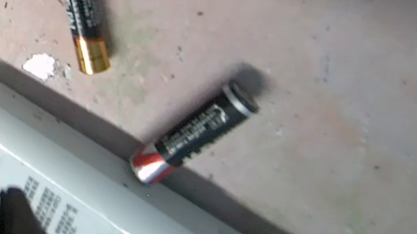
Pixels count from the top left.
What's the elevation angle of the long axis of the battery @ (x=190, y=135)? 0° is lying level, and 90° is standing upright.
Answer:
1 deg
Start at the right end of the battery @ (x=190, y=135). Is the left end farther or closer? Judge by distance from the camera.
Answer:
Farther
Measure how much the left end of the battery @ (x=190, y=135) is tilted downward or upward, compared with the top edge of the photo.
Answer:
Down by 36 deg
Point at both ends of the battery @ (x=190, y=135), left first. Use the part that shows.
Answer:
(x=135, y=175) and (x=248, y=93)
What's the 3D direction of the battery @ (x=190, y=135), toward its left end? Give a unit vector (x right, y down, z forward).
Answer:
[-0.75, 0.59, 0.31]
